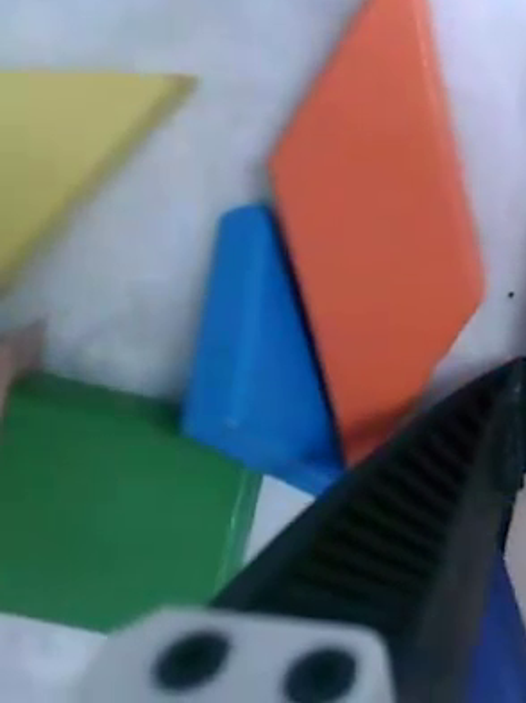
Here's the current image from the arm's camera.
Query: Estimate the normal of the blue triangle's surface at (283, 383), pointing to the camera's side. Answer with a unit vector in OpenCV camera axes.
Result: (0.56, 0.11, -0.82)
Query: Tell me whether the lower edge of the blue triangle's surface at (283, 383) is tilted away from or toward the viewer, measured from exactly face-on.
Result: away
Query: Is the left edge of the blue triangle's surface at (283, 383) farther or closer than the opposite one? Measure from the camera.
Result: closer
